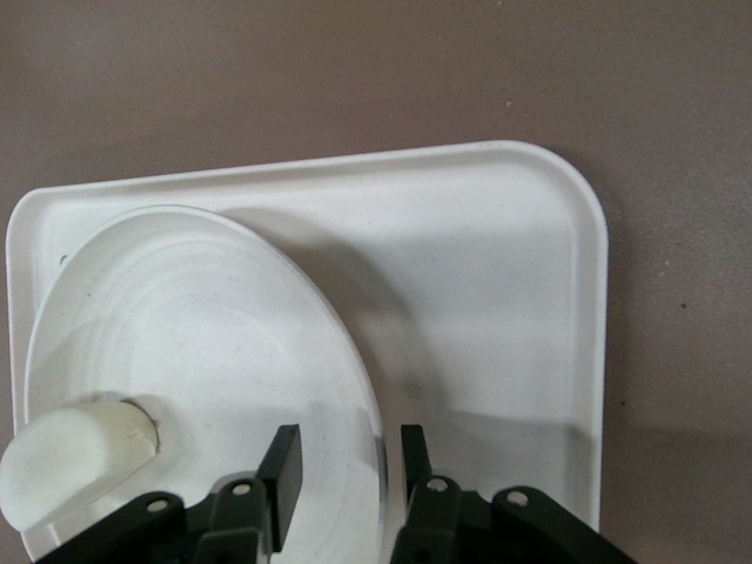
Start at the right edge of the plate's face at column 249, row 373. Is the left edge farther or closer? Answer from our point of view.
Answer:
farther
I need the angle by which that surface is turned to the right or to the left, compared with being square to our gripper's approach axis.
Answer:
23 degrees left
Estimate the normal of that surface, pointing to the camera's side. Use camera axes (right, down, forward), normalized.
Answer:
[-0.39, 0.04, -0.92]
